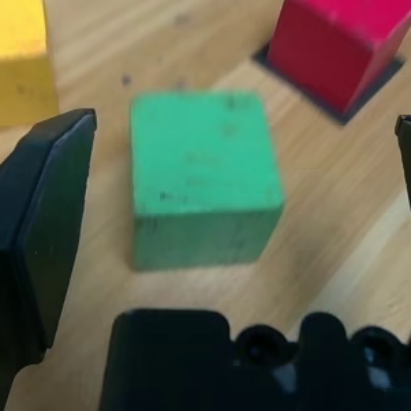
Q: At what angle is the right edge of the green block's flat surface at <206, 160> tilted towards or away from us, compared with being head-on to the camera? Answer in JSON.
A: {"direction": "away", "degrees": 8}
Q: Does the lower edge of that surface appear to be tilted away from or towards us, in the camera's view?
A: towards
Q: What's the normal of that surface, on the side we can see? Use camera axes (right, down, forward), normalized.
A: [0.11, -0.48, -0.87]
